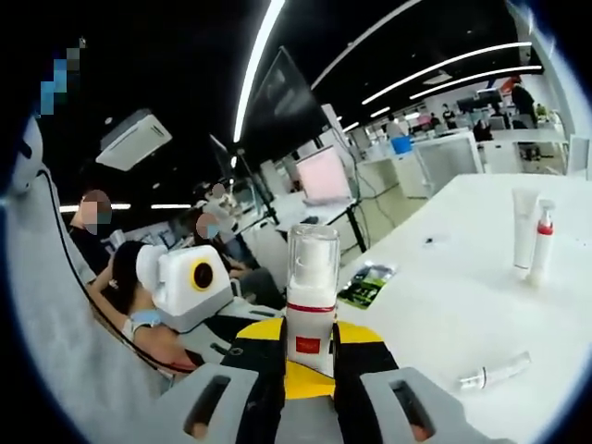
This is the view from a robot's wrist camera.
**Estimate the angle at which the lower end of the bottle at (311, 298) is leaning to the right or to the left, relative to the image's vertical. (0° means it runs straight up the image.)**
3 degrees left.

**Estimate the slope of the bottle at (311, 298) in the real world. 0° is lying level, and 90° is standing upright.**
59 degrees.

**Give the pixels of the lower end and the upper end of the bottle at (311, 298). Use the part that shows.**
(306, 371) and (314, 224)

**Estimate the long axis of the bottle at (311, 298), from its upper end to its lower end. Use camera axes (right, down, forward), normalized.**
[-0.05, 1.00, -0.01]

